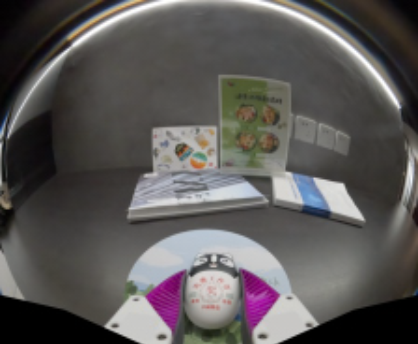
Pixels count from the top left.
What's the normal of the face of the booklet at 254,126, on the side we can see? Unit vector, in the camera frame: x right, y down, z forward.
(-0.09, 0.33, -0.94)
